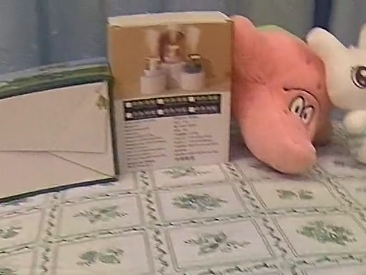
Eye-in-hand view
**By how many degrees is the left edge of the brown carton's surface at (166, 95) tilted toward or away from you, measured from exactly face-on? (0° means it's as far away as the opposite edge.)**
Toward me by 7 degrees

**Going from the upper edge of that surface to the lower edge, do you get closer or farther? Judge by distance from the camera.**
Farther

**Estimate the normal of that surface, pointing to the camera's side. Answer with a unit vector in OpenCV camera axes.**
(0.16, 0.26, -0.95)

